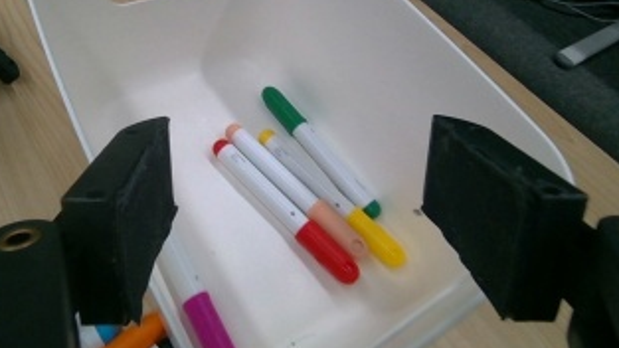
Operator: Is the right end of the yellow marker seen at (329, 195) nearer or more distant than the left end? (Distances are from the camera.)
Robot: Nearer
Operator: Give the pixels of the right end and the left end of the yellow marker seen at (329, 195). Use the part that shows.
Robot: (405, 260) and (259, 135)
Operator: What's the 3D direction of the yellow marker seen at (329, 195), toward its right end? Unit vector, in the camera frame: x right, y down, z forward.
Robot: [0.74, 0.63, -0.24]
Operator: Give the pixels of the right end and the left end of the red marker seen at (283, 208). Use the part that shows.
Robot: (356, 280) and (215, 142)
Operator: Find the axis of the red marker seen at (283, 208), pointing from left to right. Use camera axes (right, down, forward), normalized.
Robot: [0.72, 0.64, -0.25]
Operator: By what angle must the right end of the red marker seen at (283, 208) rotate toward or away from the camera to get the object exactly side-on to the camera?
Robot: Turn it away from the camera by 15°
